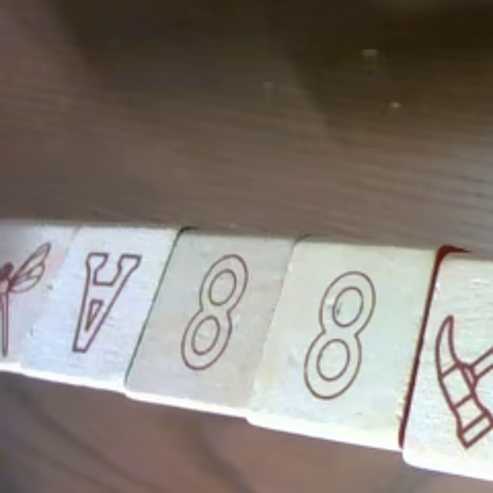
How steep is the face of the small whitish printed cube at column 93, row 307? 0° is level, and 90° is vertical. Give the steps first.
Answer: Normal (right, down, forward): x=-0.76, y=-0.16, z=-0.63
Up: x=-0.72, y=0.35, z=-0.60
Result: 30°
